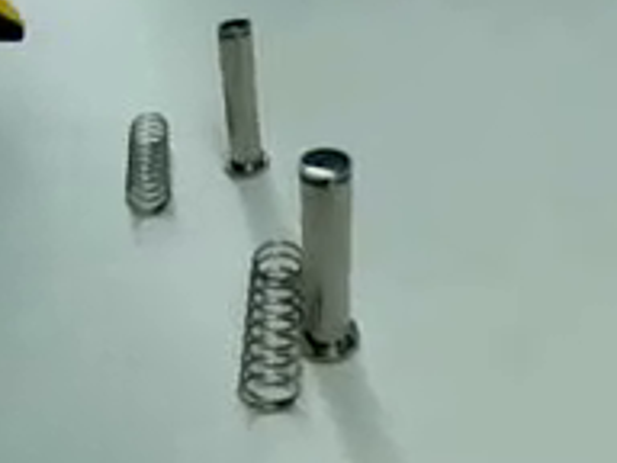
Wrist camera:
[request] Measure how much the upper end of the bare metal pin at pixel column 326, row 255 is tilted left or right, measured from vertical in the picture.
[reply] left by 1 deg
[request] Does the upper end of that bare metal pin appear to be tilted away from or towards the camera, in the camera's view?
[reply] towards
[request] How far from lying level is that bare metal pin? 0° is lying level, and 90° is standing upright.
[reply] 89 deg
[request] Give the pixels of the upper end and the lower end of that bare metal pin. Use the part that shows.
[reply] column 326, row 149 and column 328, row 361
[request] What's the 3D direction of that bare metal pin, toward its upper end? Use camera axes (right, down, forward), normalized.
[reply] (-0.03, -0.78, -0.63)
